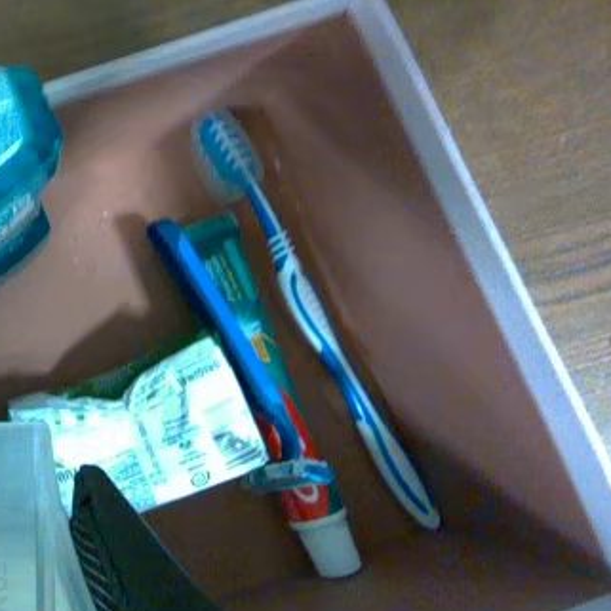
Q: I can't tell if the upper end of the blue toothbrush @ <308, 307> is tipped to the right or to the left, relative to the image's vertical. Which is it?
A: Left
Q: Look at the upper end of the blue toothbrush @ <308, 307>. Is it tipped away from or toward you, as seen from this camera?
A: Toward
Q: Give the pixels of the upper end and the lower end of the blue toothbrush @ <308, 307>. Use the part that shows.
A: <207, 115> and <425, 531>
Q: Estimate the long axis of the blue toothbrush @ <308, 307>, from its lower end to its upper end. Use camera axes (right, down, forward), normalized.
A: (-0.42, -0.90, -0.13)
